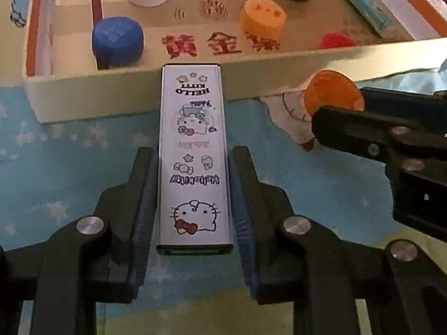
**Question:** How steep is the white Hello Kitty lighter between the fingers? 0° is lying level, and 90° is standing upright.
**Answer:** 5 degrees

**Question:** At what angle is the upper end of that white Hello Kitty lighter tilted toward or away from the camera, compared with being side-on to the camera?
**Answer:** 27 degrees away

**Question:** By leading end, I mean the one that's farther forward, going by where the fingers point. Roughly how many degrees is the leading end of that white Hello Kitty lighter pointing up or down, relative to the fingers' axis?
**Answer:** 35 degrees up

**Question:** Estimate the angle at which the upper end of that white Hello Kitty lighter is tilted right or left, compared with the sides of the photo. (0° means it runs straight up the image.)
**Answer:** 2 degrees left

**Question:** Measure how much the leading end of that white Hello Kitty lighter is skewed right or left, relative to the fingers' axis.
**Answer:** 2 degrees left

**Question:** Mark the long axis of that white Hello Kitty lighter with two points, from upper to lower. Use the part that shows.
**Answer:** column 191, row 63 and column 197, row 253

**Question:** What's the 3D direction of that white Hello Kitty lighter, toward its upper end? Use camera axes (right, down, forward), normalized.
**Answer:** [-0.07, -0.92, 0.39]

